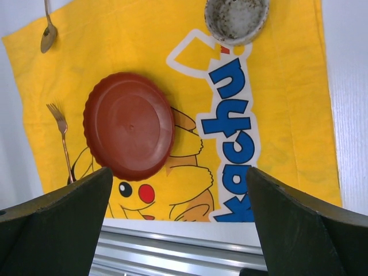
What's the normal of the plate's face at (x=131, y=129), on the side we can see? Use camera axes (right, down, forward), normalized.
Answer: (-0.37, 0.17, -0.91)
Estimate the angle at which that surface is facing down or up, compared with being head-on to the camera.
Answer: 10° down
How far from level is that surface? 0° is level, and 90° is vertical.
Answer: 0°
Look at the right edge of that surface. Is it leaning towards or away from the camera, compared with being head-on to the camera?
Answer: towards the camera
